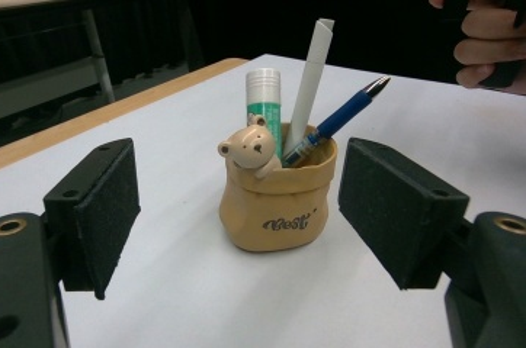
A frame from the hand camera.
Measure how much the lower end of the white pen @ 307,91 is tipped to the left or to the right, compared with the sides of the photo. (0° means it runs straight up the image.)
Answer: 15° to the left
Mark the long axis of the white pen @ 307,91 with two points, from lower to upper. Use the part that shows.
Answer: 289,155 and 327,18
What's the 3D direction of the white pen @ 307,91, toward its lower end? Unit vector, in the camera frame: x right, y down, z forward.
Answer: (-0.22, 0.89, 0.39)
